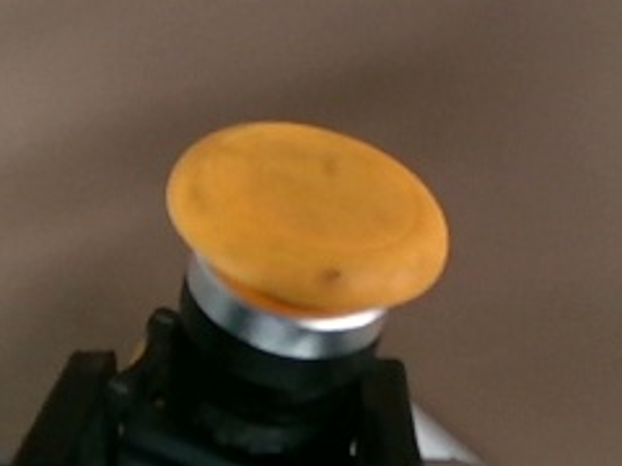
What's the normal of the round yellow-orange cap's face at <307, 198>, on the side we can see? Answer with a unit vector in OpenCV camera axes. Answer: [0.18, -0.74, -0.64]
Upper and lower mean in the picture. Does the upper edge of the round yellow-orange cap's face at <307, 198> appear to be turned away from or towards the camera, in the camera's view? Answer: Away.
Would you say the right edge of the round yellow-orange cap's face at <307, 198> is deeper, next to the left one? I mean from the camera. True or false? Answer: True.
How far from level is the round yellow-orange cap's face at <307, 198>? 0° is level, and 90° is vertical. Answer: 77 degrees.
